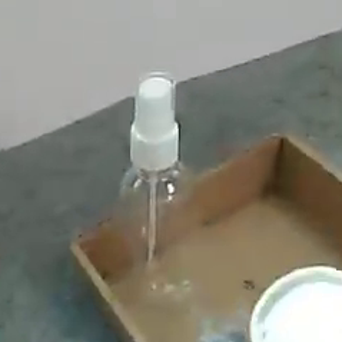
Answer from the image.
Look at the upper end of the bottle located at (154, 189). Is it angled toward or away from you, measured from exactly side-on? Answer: toward me
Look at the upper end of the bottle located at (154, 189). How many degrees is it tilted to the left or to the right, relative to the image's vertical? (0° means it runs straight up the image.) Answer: to the right by 1°
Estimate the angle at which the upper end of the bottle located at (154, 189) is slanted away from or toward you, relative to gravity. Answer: toward me by 7°
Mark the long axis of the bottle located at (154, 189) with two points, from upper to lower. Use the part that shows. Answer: (155, 74) and (153, 298)
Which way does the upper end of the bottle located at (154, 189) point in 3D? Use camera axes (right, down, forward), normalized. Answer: (0.02, -0.65, -0.76)
